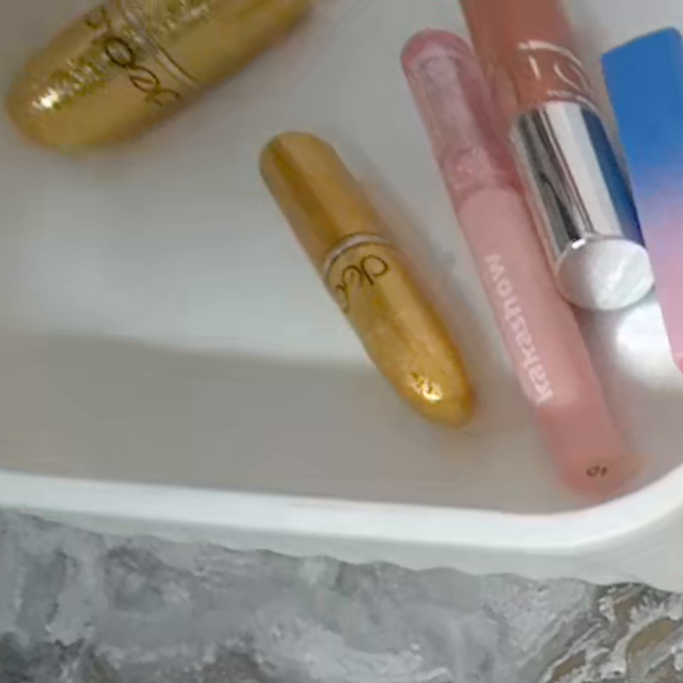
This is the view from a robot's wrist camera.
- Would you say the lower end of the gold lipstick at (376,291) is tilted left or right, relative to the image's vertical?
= right
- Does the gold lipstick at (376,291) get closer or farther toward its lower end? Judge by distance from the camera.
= closer
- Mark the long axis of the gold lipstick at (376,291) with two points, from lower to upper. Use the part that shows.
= (458,426) and (281,134)
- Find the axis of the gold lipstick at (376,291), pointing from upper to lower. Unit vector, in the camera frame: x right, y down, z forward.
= x=0.36, y=0.72, z=-0.59
